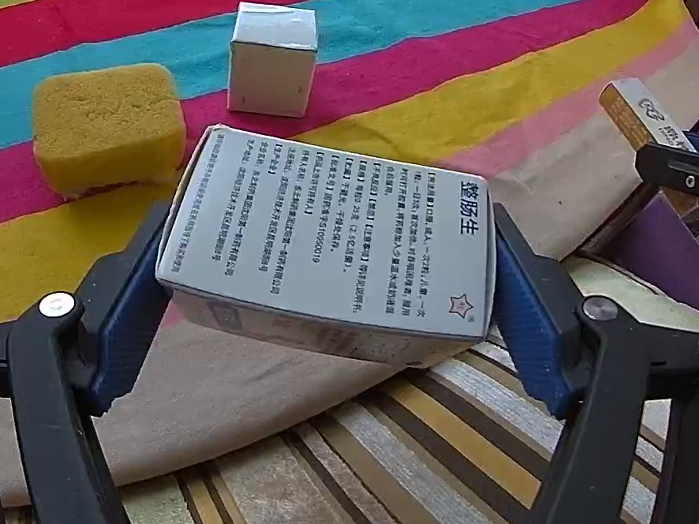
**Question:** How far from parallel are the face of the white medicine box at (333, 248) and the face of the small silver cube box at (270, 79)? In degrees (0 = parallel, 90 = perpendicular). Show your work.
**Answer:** Normal (right, down, forward): [0.14, -0.33, -0.93]
Other normal: [0.06, 0.88, -0.47]
Result: 81°.

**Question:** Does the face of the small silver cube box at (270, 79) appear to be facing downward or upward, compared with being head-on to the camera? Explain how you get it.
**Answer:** Normal (right, down, forward): [0.06, 0.88, -0.47]
Result: Down.

